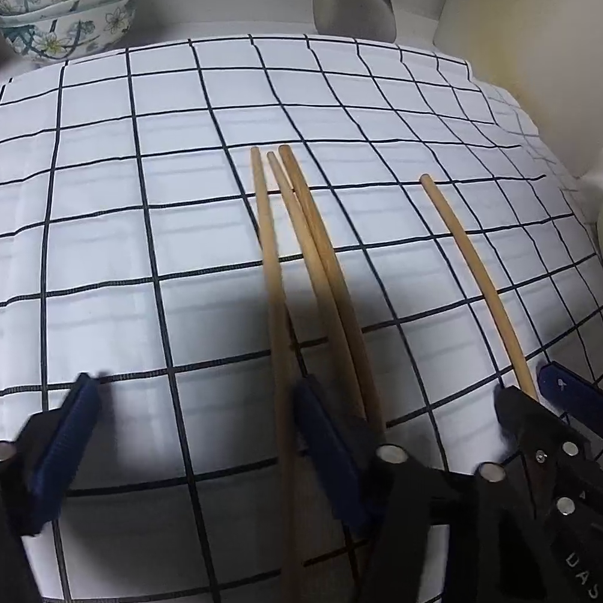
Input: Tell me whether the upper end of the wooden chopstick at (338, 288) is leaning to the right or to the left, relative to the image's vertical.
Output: To the left
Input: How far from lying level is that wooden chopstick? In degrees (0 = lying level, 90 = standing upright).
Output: 1°
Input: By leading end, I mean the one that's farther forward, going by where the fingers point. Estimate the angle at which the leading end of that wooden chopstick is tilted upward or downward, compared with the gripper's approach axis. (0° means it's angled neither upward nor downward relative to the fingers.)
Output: Upward by 44°
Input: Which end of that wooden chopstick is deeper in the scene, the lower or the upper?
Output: The upper end
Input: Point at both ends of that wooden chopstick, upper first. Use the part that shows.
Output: (282, 144) and (379, 435)
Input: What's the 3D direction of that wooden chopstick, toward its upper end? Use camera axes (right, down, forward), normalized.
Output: (-0.25, -0.88, 0.41)
